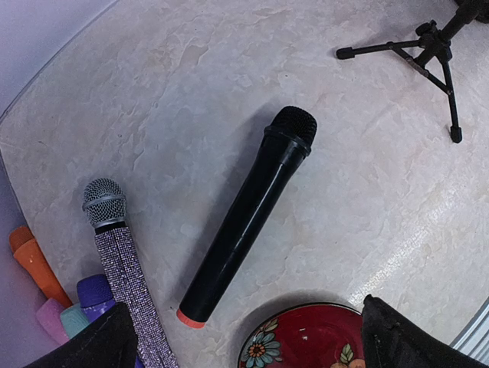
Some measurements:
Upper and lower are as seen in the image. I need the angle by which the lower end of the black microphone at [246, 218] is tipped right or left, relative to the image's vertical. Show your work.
Ends: lower [187, 325]; upper [302, 110]
Result: 28 deg left

